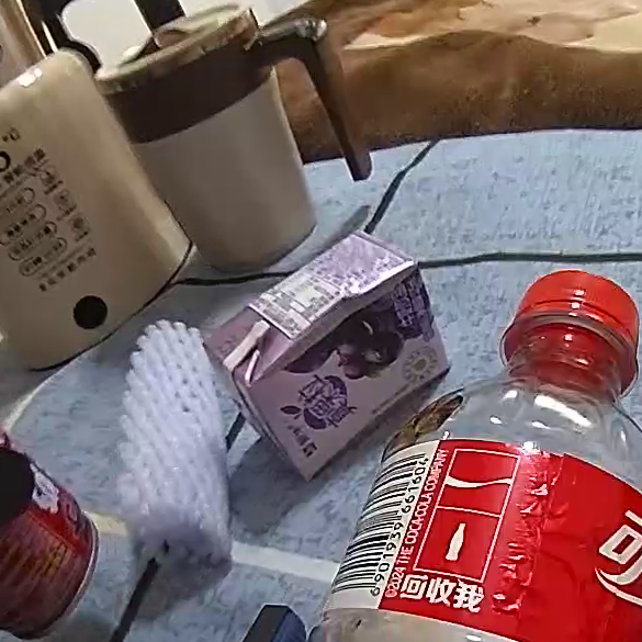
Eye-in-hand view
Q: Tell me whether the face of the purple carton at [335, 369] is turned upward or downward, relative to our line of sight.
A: down
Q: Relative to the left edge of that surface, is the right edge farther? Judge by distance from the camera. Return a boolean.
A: true
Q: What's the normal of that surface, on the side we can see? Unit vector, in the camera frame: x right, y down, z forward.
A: [0.51, 0.32, -0.80]
